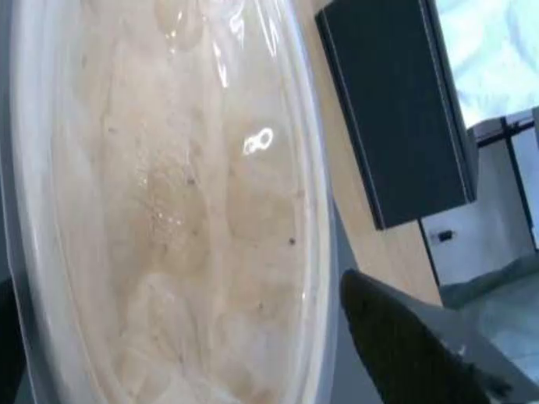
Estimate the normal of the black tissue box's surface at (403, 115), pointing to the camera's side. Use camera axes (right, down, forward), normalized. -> x=-0.32, y=0.35, z=-0.88
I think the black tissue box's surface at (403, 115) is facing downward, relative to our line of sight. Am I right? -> yep
